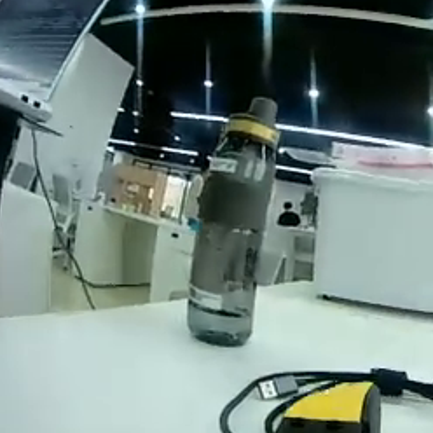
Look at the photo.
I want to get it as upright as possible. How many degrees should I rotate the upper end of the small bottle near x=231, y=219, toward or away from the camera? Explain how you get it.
Ends: upper x=263, y=98; lower x=215, y=344
Axis, lower to upper (right, down, forward): x=0.22, y=-0.97, z=0.04
Up: x=0.20, y=-0.98, z=0.03
Result: turn it toward the camera by 1°
